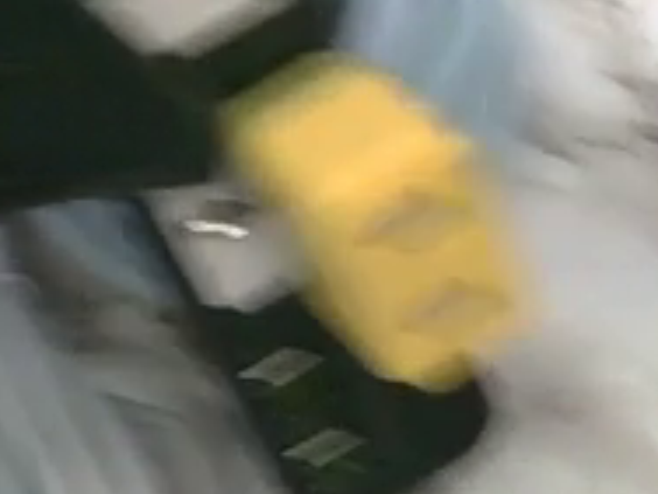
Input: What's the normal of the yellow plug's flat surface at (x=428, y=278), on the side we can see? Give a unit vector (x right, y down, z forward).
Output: [0.43, 0.46, -0.78]
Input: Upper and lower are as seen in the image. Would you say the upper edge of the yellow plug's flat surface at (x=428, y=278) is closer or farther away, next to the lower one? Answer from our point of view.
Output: closer
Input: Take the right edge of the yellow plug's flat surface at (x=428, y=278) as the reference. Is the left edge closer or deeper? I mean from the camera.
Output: closer
